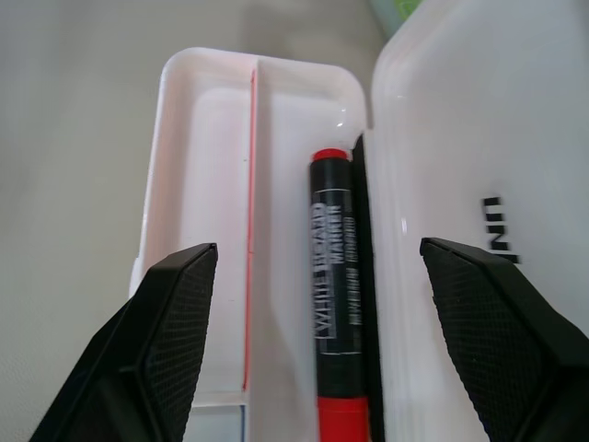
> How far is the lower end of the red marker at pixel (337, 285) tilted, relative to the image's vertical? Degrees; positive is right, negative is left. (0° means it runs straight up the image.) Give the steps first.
Ends: lower (344, 441); upper (330, 148)
Result: 3
